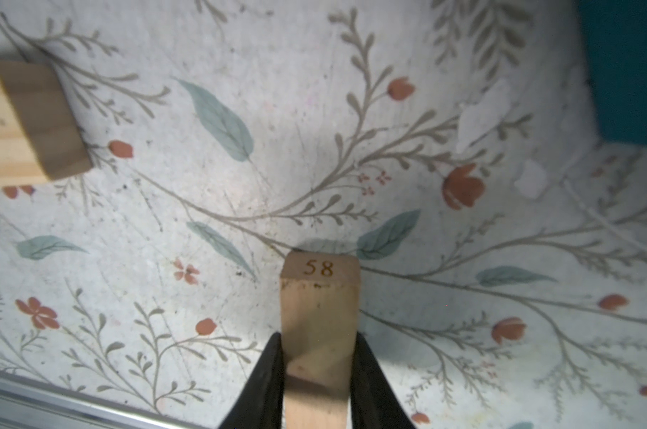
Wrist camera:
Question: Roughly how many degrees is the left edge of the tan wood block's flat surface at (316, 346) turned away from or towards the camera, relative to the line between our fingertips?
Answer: 6° away

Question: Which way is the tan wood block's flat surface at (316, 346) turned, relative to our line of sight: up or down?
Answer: down

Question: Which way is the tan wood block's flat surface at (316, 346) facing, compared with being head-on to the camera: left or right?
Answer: left

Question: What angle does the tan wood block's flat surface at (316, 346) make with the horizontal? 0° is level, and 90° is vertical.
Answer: 3°

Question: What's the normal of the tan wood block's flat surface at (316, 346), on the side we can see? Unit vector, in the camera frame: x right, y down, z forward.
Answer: (-0.08, 0.34, -0.94)

